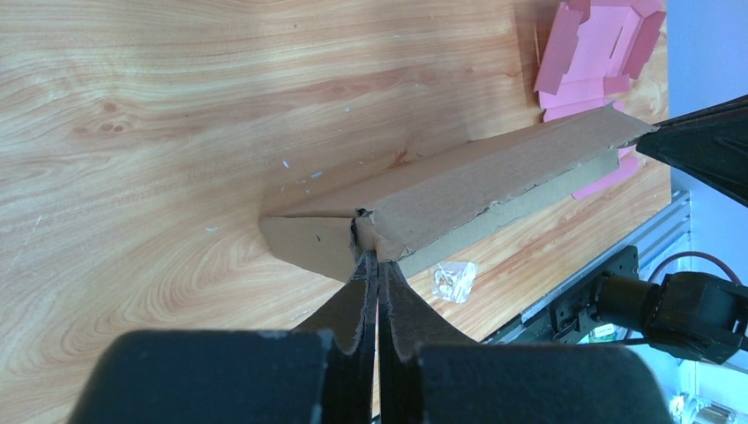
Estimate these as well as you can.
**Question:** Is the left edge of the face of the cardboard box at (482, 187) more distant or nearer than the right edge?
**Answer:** Nearer.

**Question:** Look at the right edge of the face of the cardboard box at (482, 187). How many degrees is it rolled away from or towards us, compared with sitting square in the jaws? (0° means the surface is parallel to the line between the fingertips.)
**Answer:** 7° away.

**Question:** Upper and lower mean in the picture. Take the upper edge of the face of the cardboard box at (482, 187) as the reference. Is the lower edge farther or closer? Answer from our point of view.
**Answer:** Closer.

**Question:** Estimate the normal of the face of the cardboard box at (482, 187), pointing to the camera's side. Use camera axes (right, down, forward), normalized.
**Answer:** x=0.13, y=-0.68, z=-0.72

